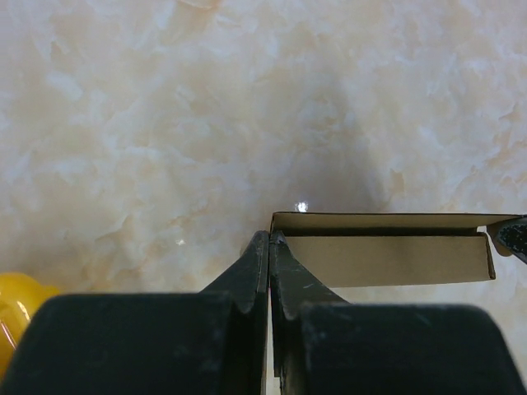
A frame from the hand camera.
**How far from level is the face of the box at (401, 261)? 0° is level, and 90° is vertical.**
1 degree

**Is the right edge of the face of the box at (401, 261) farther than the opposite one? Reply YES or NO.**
YES

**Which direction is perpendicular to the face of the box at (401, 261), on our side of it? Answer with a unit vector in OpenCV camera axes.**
x=0.17, y=-0.08, z=-0.98

